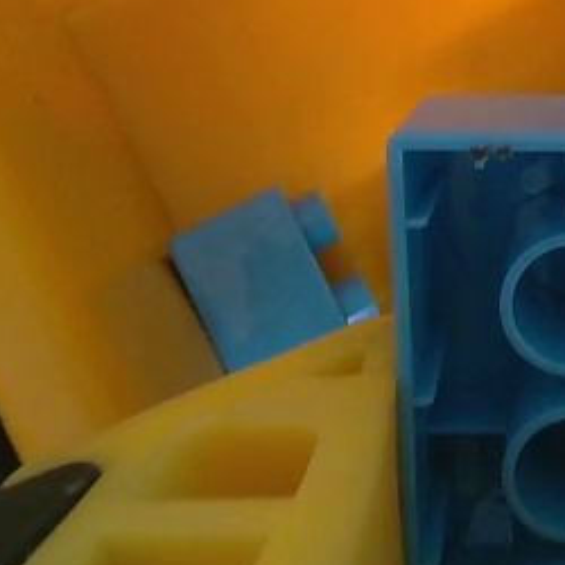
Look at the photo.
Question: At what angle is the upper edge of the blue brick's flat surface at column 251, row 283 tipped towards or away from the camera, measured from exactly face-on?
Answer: 3° away from the camera

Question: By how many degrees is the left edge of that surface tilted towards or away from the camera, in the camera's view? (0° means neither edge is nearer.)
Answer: 3° away from the camera

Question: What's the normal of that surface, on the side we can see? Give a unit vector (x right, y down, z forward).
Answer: (-0.02, -0.05, -1.00)

